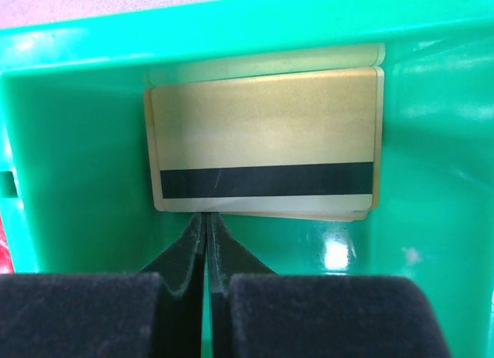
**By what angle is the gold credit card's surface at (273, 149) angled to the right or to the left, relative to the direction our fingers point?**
17 degrees left

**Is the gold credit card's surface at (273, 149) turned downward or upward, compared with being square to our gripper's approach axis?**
up

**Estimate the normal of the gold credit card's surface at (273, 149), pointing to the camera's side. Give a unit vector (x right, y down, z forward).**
(-0.12, 0.21, -0.97)

